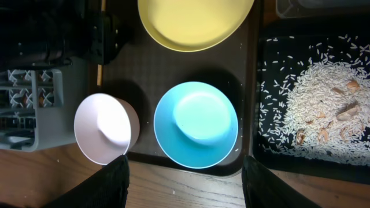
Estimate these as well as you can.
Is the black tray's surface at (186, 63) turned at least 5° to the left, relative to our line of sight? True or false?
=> true
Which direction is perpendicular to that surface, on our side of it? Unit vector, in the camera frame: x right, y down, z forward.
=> x=-0.32, y=0.00, z=-0.95
